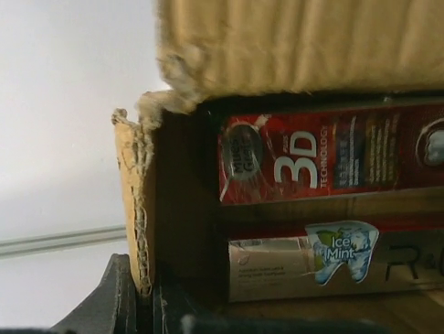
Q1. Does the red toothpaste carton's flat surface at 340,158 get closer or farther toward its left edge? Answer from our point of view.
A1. closer

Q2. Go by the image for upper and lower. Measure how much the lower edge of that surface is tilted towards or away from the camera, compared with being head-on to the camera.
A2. 6° away

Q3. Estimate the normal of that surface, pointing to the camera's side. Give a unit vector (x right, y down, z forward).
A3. [0.23, 0.09, -0.97]

